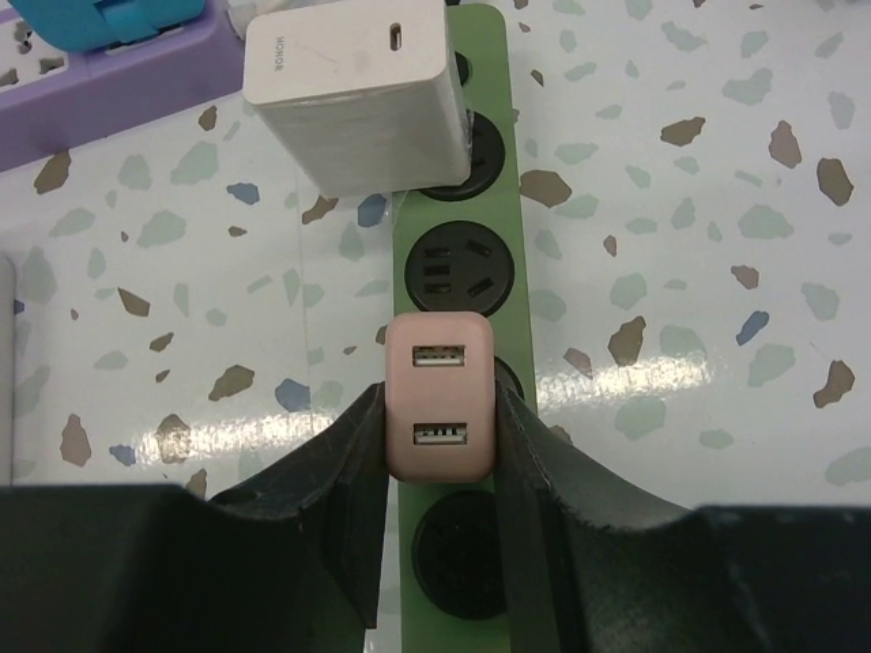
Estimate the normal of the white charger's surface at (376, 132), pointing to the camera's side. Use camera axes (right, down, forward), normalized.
x=0.06, y=0.96, z=-0.27
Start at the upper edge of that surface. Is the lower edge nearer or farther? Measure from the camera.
Farther
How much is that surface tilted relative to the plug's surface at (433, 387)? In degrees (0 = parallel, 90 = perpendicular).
86 degrees
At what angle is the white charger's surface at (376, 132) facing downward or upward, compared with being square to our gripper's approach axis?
25 degrees down
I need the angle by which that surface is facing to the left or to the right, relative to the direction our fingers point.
4 degrees right
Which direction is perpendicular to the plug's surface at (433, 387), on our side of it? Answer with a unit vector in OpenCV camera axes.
x=-0.05, y=-0.20, z=-0.98
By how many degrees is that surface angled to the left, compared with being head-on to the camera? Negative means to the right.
3
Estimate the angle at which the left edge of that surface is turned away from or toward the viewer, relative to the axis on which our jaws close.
2 degrees away
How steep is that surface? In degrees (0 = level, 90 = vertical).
4 degrees
